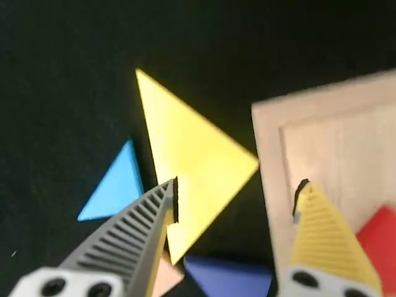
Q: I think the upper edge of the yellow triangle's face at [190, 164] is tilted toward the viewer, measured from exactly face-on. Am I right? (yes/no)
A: yes
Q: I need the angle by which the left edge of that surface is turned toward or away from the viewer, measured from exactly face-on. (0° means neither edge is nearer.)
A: 0°
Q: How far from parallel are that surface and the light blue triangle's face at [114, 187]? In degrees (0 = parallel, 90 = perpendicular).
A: 4°
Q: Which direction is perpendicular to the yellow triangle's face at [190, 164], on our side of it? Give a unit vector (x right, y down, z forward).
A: x=0.03, y=0.27, z=-0.96
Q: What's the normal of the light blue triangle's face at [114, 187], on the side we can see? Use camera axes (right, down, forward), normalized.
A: x=-0.03, y=0.27, z=-0.96
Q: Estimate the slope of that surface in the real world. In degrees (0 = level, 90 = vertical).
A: 2°
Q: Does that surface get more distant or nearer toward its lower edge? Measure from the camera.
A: more distant
